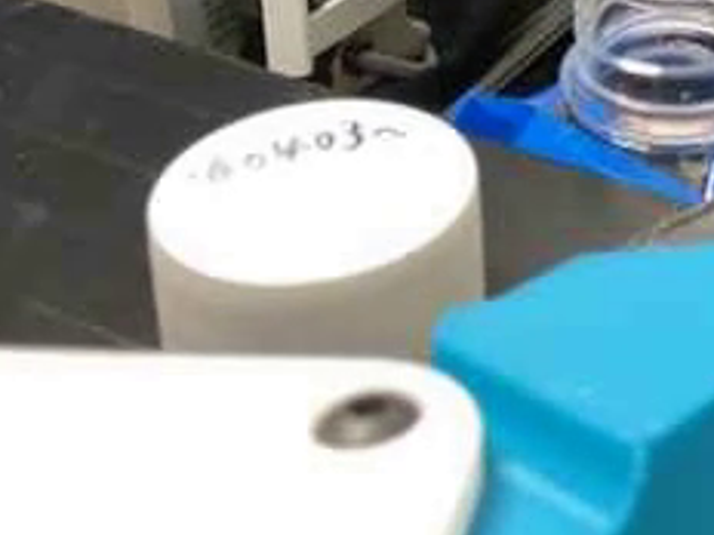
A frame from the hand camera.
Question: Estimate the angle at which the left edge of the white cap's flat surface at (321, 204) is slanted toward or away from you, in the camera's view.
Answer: away by 8 degrees

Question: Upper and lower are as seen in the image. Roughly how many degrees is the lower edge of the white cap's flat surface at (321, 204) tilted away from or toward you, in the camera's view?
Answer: toward by 54 degrees

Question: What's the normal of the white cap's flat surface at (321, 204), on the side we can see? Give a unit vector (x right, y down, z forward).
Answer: (-0.07, -0.78, -0.62)

